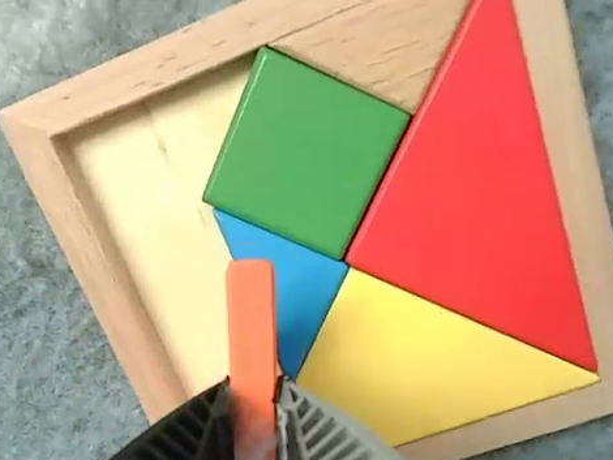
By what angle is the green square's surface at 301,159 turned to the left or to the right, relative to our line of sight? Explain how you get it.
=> Normal (right, down, forward): (0.00, 0.19, -0.98)
Result: to the left by 1°
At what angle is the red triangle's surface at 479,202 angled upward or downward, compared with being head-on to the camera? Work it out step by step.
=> Normal (right, down, forward): (0.02, 0.19, -0.98)
Result: downward by 9°
